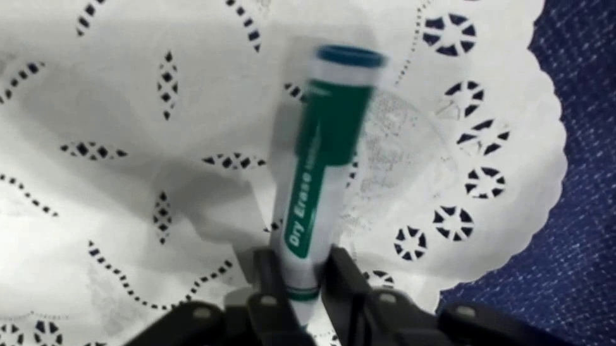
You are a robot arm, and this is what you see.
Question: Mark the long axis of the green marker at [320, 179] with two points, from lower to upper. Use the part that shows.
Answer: [294, 301] and [347, 46]

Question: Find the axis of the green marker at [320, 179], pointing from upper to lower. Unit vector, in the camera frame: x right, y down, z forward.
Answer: [-0.17, 0.92, 0.36]

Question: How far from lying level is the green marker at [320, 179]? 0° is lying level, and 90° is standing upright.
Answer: 4 degrees

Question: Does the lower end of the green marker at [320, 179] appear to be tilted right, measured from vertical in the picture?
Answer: Nope

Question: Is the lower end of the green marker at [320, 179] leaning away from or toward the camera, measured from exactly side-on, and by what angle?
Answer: 23 degrees away

